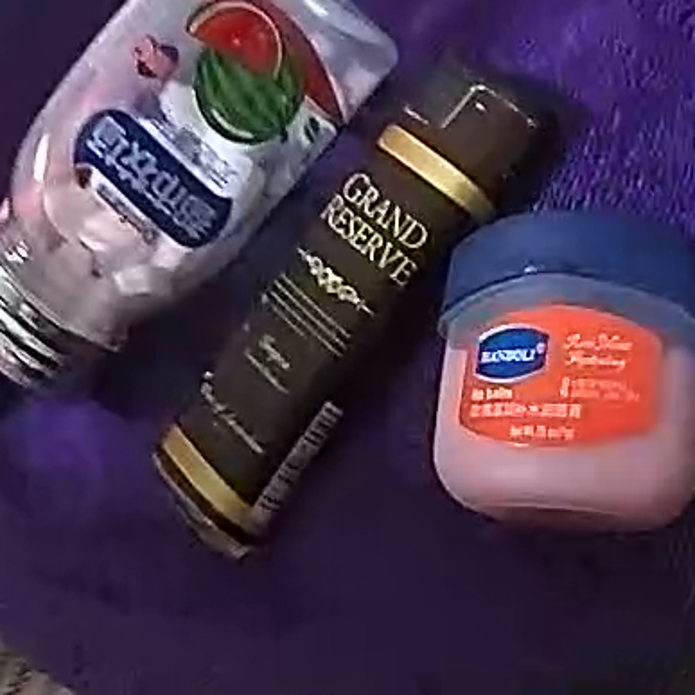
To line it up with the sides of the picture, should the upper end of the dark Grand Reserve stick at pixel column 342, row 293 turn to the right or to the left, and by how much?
Turn it 33 degrees left
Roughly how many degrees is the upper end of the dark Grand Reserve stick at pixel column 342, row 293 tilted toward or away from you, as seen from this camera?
2 degrees away
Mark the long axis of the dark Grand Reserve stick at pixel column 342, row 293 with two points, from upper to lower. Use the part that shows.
column 507, row 62 and column 196, row 535
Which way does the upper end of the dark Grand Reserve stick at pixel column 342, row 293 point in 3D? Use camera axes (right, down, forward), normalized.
x=0.56, y=-0.83, z=-0.01
